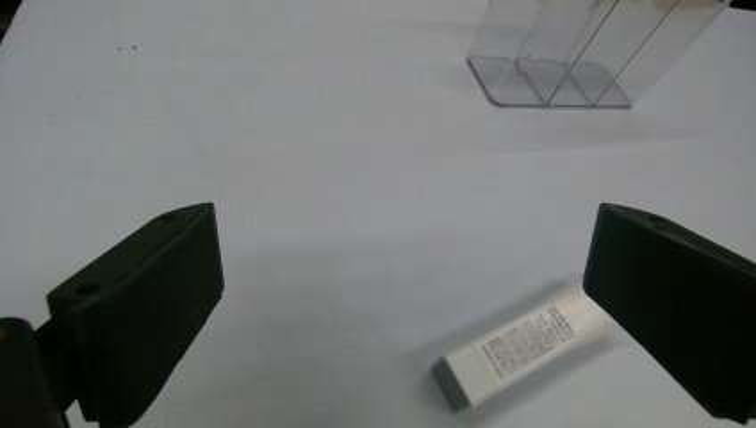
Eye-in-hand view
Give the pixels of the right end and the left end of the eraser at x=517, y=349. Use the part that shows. x=596, y=303 and x=441, y=392
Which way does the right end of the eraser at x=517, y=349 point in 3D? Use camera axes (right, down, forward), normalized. (0.88, -0.30, 0.37)
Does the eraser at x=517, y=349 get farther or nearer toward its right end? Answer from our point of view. farther
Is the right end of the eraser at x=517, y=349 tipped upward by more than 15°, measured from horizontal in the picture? yes
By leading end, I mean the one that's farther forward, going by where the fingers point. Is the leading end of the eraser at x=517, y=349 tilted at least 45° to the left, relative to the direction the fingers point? no
